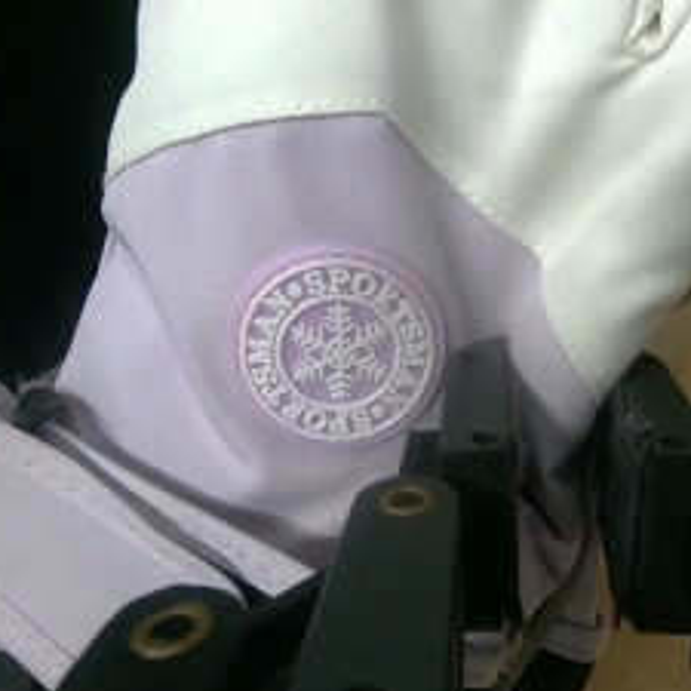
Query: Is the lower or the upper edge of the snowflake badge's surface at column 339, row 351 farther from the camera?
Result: The lower edge.
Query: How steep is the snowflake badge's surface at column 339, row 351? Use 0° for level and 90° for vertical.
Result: 53 deg.
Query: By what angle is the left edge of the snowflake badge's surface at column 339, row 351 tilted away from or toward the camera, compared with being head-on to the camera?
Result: 7 deg away from the camera.
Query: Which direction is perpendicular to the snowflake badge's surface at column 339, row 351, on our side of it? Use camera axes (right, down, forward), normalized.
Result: [-0.10, 0.25, -0.96]
